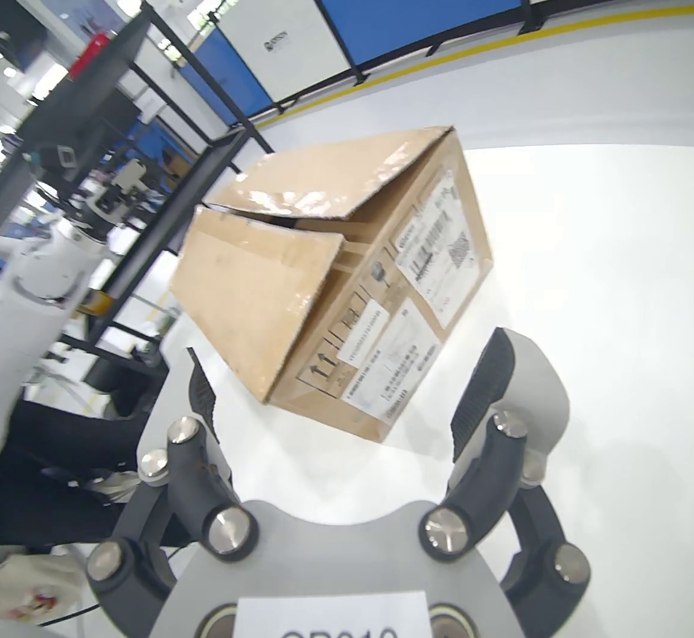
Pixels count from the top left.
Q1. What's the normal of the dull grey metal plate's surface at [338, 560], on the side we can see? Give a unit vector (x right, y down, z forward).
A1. (-0.03, -0.84, -0.54)

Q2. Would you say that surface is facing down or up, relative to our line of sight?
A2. Up

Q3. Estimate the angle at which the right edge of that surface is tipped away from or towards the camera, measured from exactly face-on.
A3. Towards by 3°

